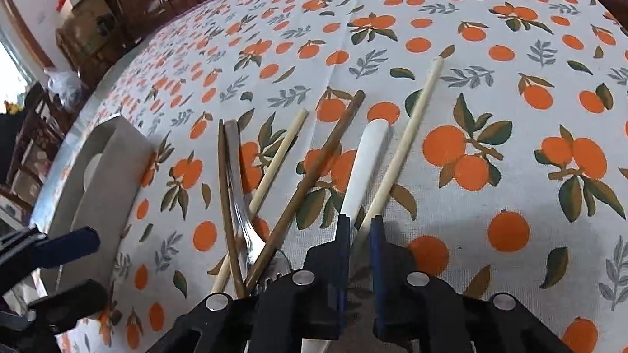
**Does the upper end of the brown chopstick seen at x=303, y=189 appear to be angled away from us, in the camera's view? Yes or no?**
yes

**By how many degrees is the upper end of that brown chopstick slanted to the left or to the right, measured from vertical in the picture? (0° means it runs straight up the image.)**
right by 30 degrees

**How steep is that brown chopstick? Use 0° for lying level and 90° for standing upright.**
1 degree

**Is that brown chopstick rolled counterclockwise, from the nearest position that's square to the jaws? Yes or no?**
no

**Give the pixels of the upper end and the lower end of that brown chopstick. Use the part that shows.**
x=363, y=91 and x=247, y=289

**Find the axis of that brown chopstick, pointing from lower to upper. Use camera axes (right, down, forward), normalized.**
[0.49, -0.82, 0.30]

